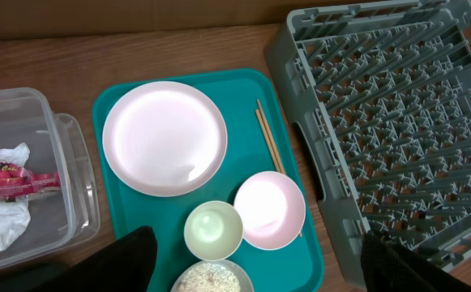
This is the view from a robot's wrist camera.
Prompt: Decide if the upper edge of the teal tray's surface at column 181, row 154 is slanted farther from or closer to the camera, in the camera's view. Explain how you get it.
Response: Normal (right, down, forward): (0.24, -0.18, -0.95)
Result: Farther.

